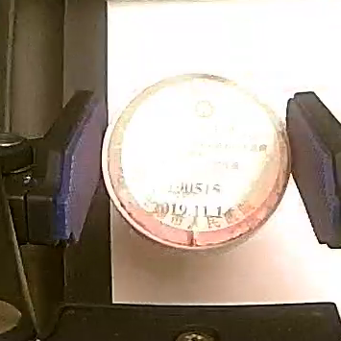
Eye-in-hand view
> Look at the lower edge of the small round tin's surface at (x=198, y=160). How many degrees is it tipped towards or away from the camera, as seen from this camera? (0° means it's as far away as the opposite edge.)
16° towards the camera
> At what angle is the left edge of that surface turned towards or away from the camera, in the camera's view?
4° away from the camera
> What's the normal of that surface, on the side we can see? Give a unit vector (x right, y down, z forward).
x=-0.10, y=-0.26, z=-0.96
